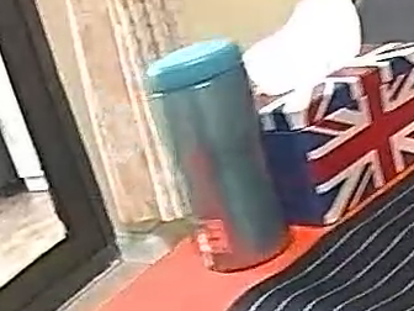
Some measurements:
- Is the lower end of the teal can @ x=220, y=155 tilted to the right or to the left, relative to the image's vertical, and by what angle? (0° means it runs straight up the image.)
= 16° to the right
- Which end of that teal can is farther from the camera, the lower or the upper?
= The lower end
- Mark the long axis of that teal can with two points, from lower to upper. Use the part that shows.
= x=253, y=265 and x=190, y=45
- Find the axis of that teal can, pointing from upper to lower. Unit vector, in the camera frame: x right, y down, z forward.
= [0.29, 0.92, 0.25]
